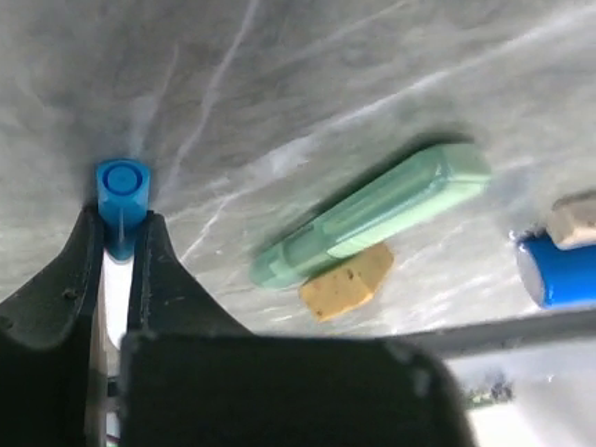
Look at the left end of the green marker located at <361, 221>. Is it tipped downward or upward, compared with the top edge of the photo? Down.
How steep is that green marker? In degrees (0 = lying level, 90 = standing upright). 1°.
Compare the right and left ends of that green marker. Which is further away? Left.
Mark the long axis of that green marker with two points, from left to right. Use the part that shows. <254, 284> and <480, 152>
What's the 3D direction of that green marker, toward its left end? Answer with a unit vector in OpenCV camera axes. (-0.62, 0.42, 0.66)
